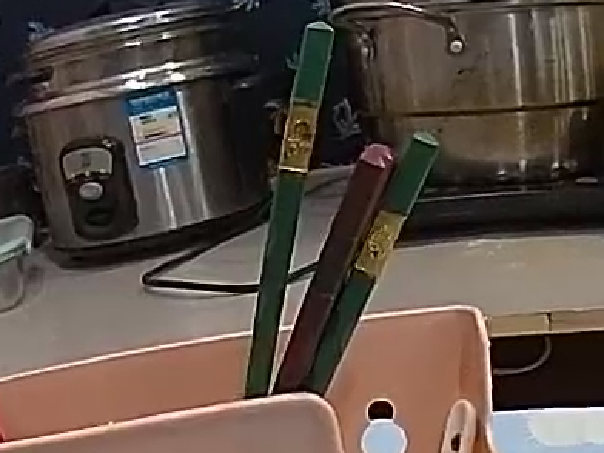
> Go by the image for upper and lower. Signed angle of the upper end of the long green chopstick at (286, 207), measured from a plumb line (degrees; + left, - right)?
-18
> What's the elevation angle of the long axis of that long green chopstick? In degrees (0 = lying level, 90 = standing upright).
72 degrees
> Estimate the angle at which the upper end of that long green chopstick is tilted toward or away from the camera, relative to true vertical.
0 degrees
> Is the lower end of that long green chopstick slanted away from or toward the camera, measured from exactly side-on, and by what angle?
13 degrees away
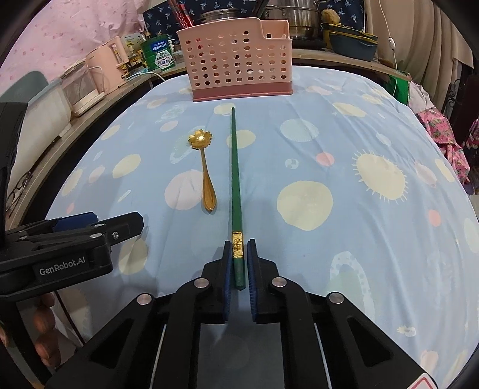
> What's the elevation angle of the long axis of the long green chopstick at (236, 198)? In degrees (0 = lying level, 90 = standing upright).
1 degree
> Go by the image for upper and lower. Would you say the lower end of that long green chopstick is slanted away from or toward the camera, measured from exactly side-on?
Toward
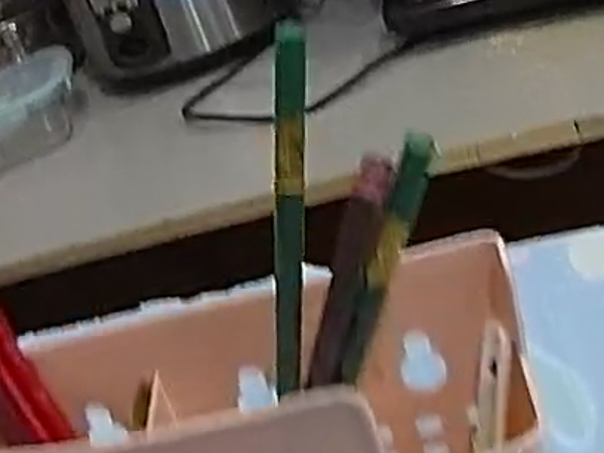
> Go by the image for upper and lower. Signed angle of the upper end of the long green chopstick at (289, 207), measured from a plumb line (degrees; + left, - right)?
-17
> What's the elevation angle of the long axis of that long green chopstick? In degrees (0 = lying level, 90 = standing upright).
72 degrees
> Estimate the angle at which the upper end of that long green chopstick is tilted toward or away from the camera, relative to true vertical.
3 degrees toward
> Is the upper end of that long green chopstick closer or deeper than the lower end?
Closer
